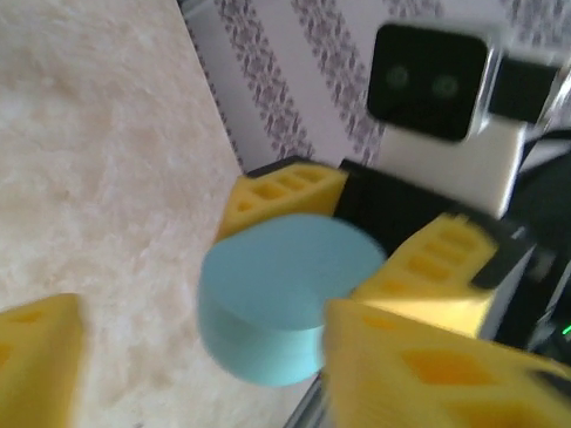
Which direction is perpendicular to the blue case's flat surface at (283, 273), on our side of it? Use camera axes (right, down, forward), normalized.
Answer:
[0.18, -0.84, -0.52]
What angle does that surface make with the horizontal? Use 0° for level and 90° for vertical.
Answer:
51°
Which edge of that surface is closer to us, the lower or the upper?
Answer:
lower
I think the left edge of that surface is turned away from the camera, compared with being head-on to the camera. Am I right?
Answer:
no
